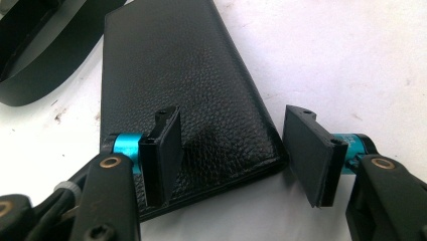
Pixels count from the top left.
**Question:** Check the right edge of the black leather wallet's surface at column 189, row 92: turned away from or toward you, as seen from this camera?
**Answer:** toward me

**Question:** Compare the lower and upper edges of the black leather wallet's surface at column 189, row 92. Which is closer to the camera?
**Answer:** the lower edge

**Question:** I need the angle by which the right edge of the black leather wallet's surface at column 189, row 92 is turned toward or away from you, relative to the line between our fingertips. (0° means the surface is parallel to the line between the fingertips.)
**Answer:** 19 deg toward me

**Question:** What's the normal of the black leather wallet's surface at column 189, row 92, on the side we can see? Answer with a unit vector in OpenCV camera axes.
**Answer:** [-0.33, -0.43, -0.84]

